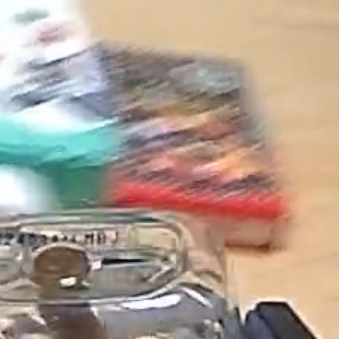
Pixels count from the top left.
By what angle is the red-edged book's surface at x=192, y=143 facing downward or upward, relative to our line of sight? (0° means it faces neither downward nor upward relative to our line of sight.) 56 degrees up
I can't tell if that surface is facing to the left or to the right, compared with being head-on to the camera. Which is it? right
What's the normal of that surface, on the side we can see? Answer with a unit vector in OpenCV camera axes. [0.23, -0.79, -0.57]
